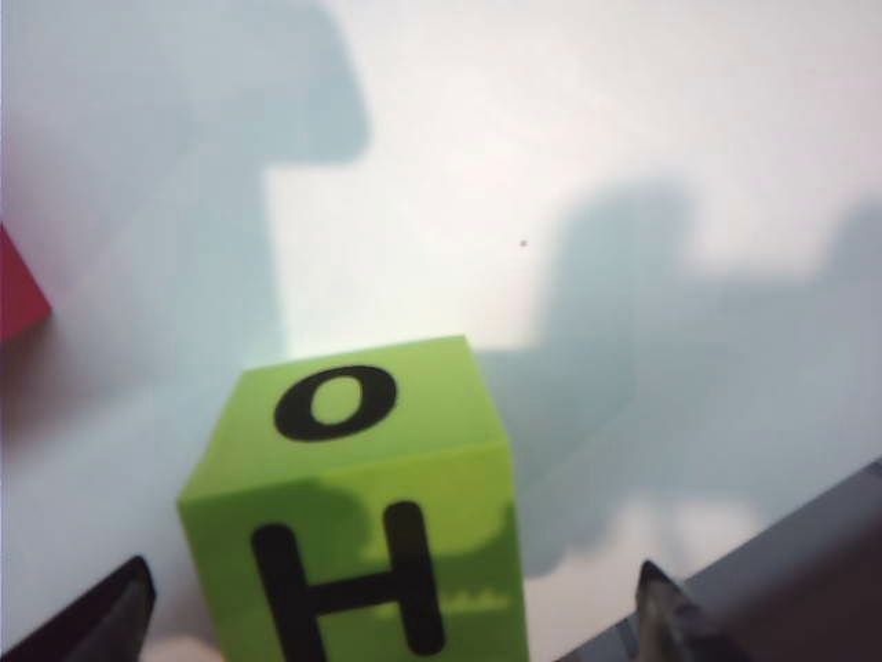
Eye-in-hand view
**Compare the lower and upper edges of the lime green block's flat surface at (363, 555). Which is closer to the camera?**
upper

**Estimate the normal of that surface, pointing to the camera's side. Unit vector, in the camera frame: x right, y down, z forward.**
(0.10, 0.31, -0.95)

